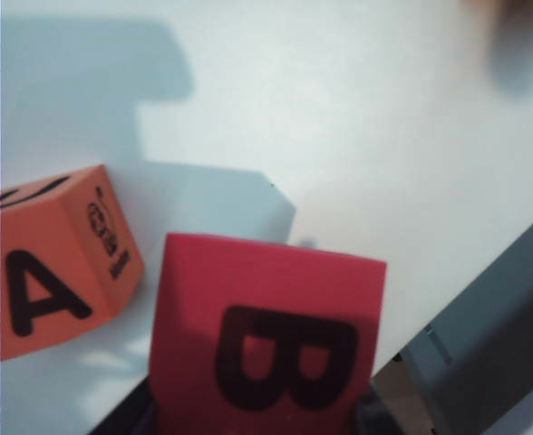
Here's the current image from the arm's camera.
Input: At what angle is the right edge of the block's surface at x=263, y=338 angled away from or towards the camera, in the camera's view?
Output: Towards by 5°.
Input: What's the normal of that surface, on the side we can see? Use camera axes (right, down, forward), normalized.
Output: [-0.08, -0.02, -1.00]
